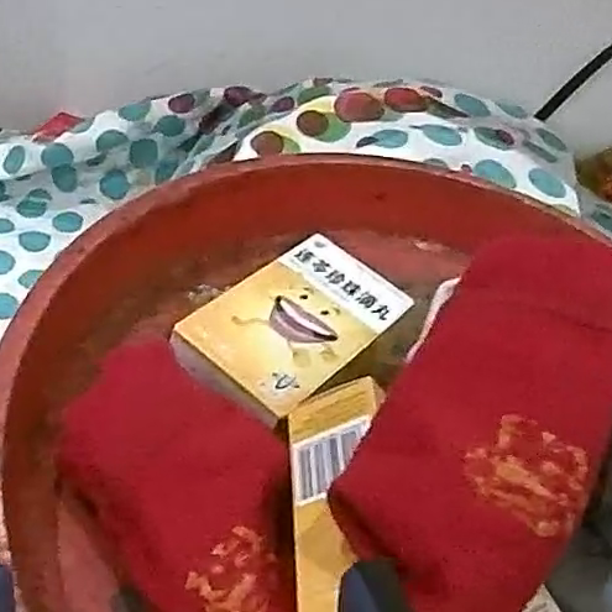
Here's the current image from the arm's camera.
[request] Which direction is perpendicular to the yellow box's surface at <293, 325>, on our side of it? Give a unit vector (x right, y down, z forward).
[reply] (0.21, -0.70, -0.69)
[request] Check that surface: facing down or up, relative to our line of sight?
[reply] up
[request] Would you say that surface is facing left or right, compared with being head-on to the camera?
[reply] right
